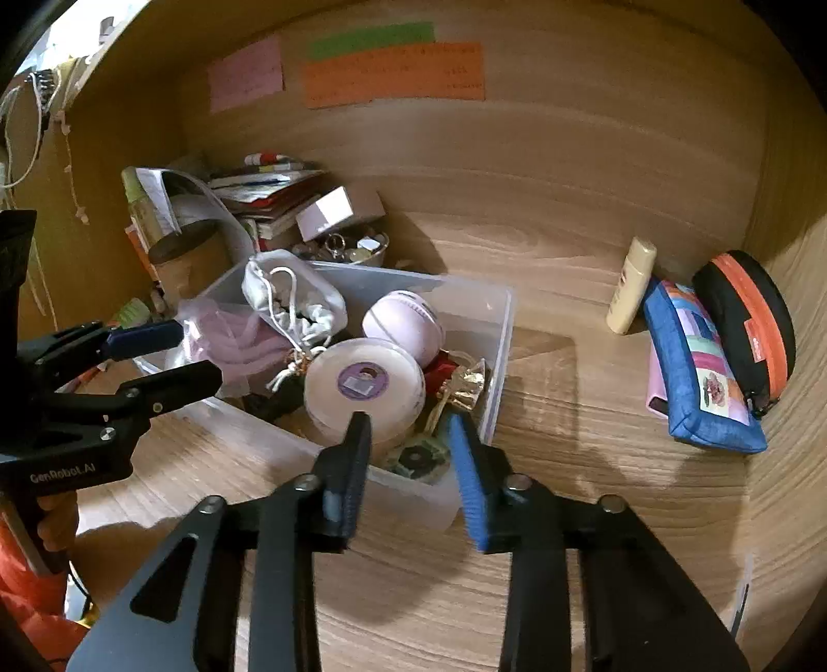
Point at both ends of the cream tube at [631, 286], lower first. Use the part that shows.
[613, 331] and [646, 240]
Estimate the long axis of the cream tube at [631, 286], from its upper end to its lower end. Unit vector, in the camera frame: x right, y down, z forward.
[0.05, 0.75, 0.66]
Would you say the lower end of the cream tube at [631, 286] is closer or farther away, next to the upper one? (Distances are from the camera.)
Farther away.
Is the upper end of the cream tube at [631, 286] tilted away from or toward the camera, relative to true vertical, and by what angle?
1 degree toward.
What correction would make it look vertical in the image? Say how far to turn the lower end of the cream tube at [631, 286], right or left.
Turn it 19 degrees right.
